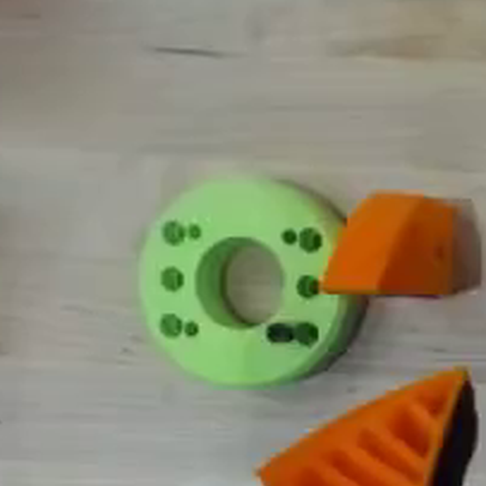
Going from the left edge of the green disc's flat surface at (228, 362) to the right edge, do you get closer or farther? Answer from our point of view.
closer
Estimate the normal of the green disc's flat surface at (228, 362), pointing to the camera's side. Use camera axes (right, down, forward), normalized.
x=-0.47, y=-0.06, z=-0.88
